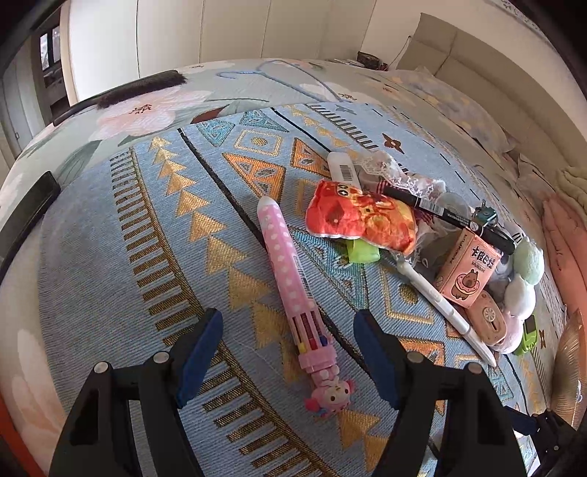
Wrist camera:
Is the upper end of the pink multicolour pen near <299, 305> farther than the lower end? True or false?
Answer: True.
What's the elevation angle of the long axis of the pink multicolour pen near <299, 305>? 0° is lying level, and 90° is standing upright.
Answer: 0 degrees.
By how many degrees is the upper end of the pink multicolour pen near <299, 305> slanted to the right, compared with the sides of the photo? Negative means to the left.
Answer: -19
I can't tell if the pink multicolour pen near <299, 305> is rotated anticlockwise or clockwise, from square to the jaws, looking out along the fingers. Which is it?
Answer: Anticlockwise.
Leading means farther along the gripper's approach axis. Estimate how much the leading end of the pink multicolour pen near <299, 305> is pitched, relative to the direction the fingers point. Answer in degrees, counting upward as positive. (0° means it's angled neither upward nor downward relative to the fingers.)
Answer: 46
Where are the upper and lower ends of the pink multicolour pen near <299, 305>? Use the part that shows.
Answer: <263, 196> and <336, 412>
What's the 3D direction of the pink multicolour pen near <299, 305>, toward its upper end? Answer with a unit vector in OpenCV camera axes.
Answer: (-0.31, -0.81, 0.50)
